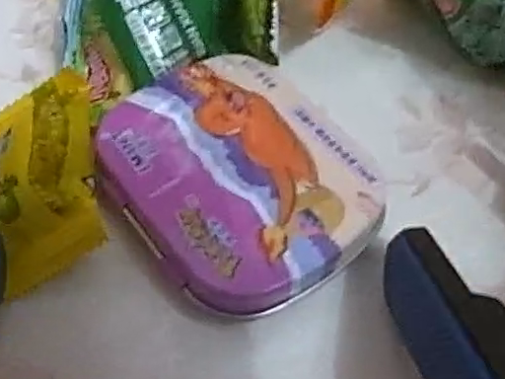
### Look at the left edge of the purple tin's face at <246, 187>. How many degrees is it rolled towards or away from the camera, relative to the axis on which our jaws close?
Away from the camera by 1°

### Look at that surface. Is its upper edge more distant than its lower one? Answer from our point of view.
Yes

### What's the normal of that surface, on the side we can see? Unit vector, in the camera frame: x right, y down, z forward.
[0.08, -0.57, -0.82]

